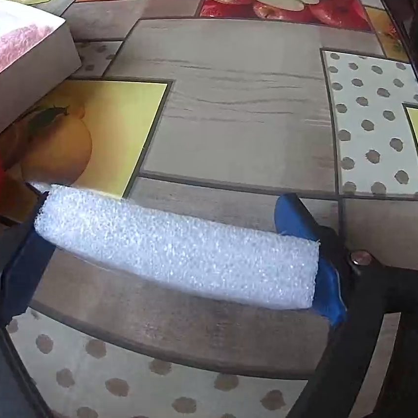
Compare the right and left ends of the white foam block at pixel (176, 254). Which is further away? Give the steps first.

Ends: right (317, 281); left (41, 206)
Axis, left to right (right, down, forward): [0.97, 0.22, -0.13]
Result: the left end

